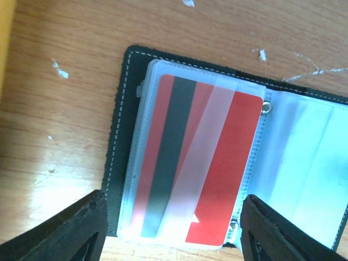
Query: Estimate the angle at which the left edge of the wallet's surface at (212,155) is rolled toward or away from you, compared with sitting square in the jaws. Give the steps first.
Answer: Normal (right, down, forward): x=0.14, y=0.17, z=-0.97
Line between the fingertips: x=1.00, y=-0.01, z=-0.02
Result: 9° toward
